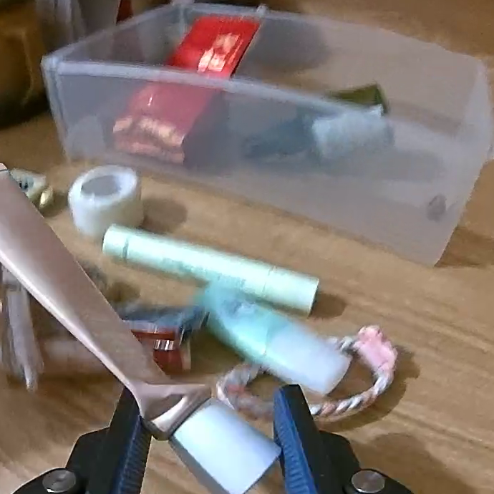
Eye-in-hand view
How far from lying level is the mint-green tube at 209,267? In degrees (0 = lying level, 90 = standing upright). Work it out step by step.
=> Ends: right 317,296; left 101,240
Axis, left to right (right, down, forward): (0.94, 0.23, -0.27)
Up: (0.02, -0.73, -0.68)
Result: 2 deg
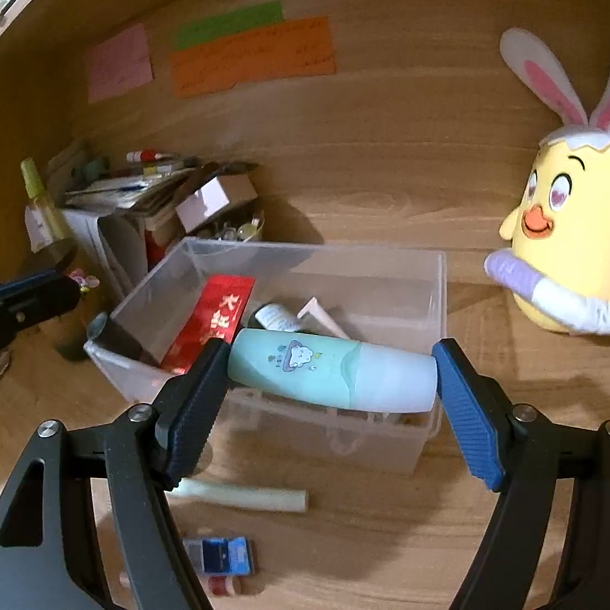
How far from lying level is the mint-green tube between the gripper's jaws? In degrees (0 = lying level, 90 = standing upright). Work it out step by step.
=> Ends: right 436,389; left 231,349
Axis, left to right (right, down, forward): (0.96, 0.18, -0.23)
Up: (-0.16, -0.74, -0.66)
Result: 8 deg
